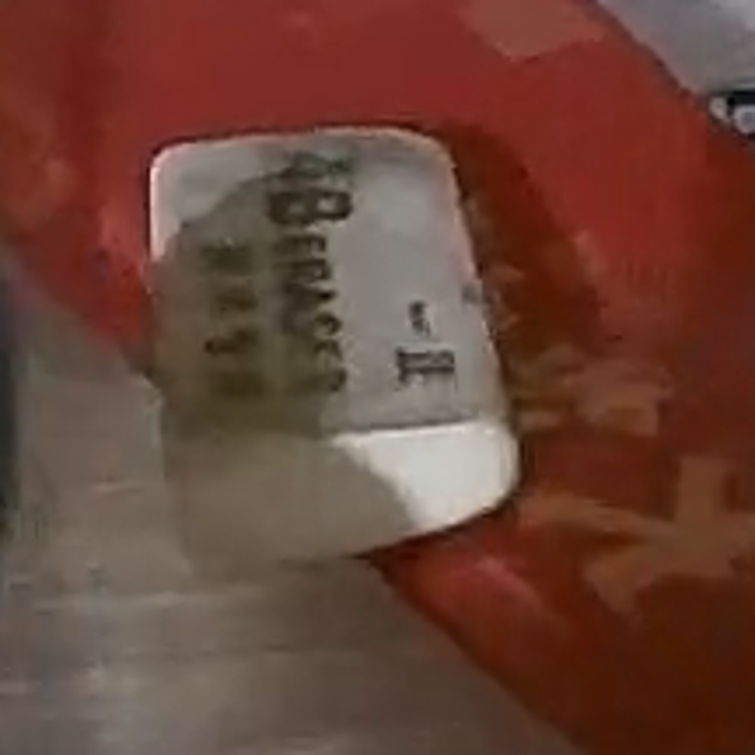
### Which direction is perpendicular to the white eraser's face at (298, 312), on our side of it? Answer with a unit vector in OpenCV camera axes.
[-0.02, -0.73, -0.68]

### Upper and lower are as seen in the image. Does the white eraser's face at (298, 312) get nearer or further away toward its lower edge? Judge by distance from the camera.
nearer

